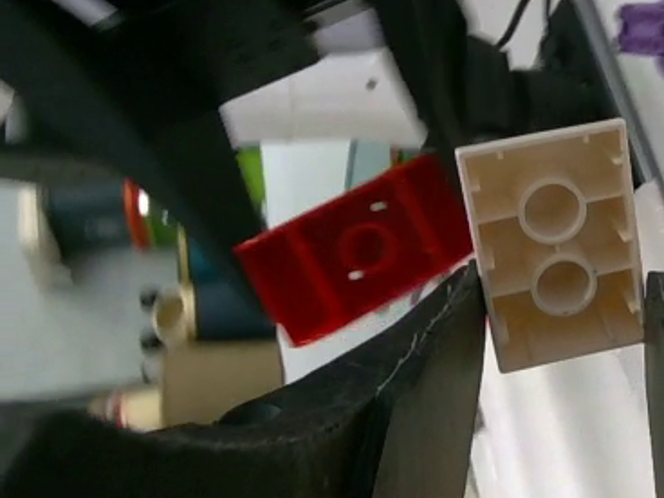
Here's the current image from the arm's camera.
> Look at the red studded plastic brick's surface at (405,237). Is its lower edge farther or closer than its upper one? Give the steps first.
Normal (right, down, forward): [-0.08, 0.18, -0.98]
Result: farther
